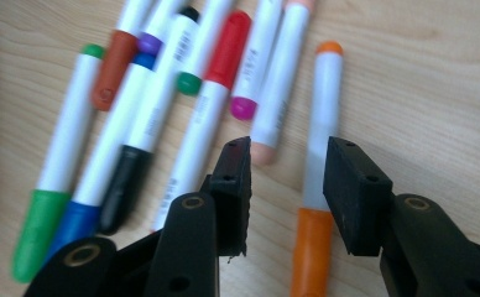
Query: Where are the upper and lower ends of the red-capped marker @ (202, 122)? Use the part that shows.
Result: (243, 11) and (163, 231)
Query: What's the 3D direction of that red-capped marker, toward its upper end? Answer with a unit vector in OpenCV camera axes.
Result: (0.31, -0.94, 0.13)
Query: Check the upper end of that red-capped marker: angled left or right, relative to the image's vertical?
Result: right
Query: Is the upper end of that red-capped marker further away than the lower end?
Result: yes
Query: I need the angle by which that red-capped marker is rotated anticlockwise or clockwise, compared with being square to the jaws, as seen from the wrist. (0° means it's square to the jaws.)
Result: 19° clockwise
